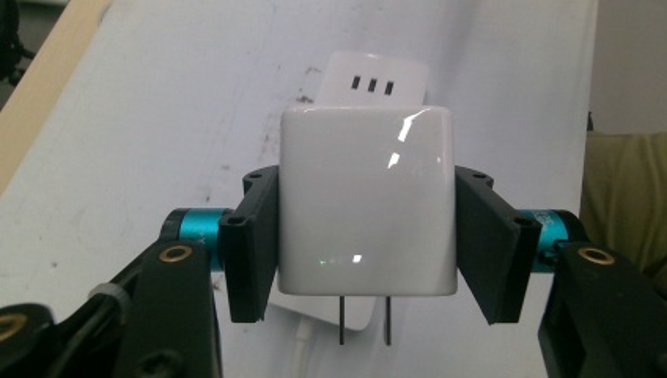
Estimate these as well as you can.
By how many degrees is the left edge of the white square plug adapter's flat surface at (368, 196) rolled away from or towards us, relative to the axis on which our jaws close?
Away by 2 degrees
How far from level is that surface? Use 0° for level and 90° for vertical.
16 degrees
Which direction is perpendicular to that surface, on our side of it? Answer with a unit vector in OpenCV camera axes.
[-0.03, -0.09, -1.00]
